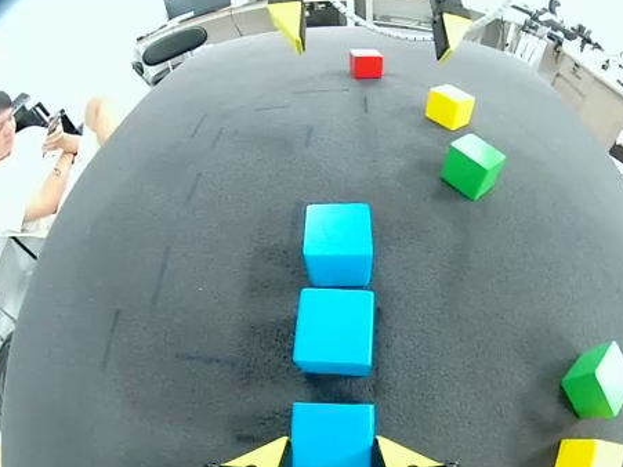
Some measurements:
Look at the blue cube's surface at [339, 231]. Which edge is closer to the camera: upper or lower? Lower
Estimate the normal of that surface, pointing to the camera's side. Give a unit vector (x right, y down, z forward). x=-0.12, y=-0.59, z=-0.80
